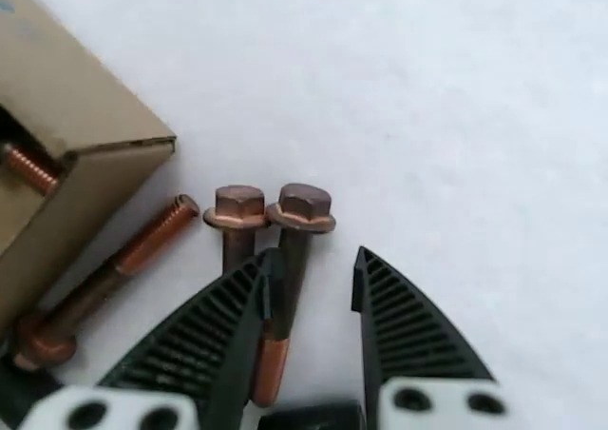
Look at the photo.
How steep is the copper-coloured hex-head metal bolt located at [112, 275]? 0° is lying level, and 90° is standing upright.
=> 5°.
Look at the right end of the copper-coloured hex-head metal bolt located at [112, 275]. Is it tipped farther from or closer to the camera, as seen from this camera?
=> Closer.
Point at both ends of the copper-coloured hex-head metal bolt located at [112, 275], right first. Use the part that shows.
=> [192, 200] and [17, 366]
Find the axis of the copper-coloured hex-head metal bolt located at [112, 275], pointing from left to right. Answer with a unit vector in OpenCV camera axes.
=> (0.73, -0.67, -0.11)
